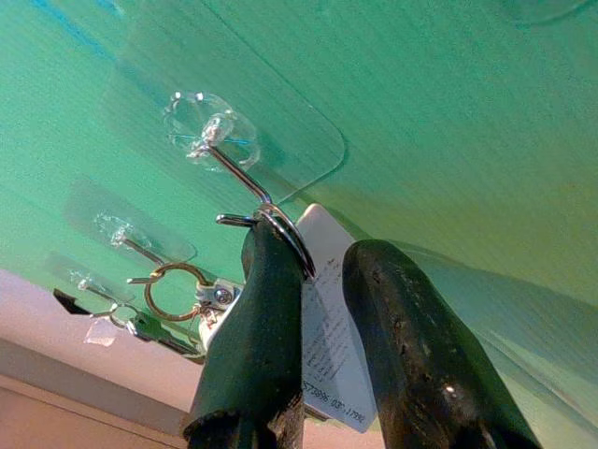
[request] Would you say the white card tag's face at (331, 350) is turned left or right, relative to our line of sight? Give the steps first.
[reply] Normal (right, down, forward): (0.43, -0.24, -0.87)
Result: Right
